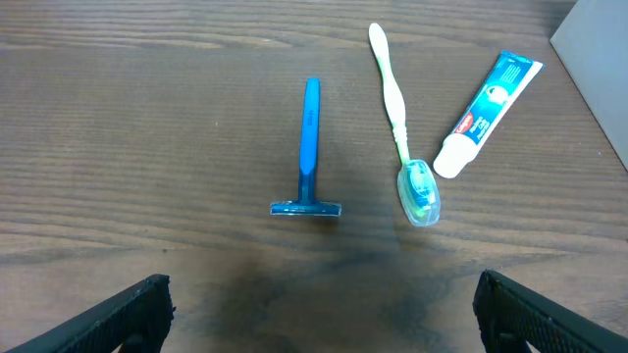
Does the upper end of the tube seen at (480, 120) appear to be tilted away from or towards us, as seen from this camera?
Away from us.

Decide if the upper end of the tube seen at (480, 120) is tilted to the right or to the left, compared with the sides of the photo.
To the right.

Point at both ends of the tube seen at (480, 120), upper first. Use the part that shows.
(526, 56) and (441, 175)

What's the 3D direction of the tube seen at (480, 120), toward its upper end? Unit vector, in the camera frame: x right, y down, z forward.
[0.63, -0.66, 0.40]

